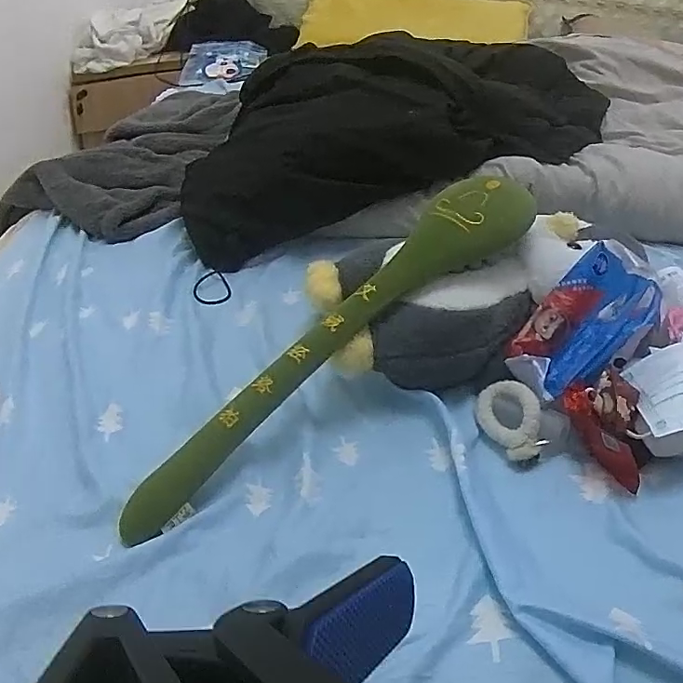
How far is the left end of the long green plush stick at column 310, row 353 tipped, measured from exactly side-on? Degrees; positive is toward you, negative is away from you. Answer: 15
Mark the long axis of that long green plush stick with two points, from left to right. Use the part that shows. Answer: column 119, row 541 and column 522, row 183
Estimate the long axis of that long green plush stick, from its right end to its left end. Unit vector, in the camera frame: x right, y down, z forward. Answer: x=-0.74, y=0.62, z=-0.27
